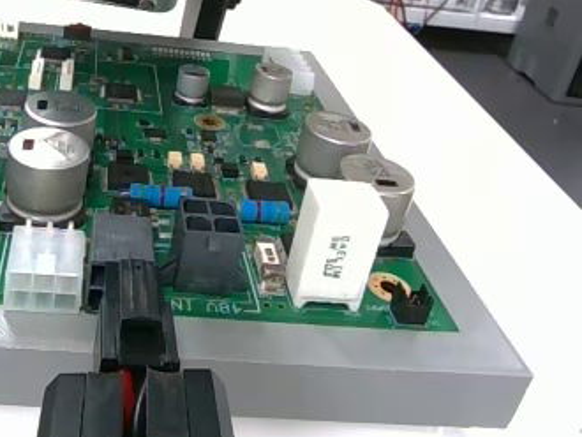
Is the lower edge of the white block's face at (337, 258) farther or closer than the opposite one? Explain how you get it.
Normal (right, down, forward): (0.24, 0.56, -0.79)
Result: Farther.
